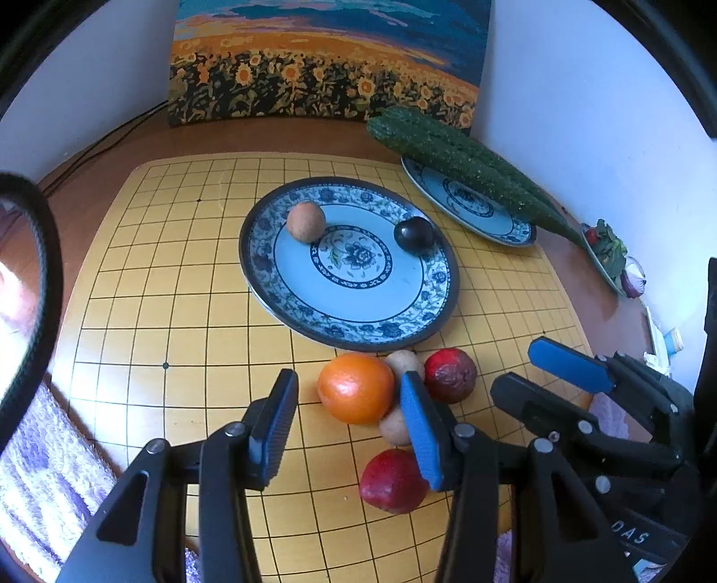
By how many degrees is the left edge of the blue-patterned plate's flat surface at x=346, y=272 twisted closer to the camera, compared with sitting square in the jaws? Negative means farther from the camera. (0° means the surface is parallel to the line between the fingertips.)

13

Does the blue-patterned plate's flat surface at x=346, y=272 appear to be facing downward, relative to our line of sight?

No

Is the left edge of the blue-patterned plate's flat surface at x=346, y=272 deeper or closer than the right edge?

Closer

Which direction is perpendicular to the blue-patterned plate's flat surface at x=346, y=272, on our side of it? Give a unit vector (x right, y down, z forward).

x=0.27, y=-0.54, z=-0.79

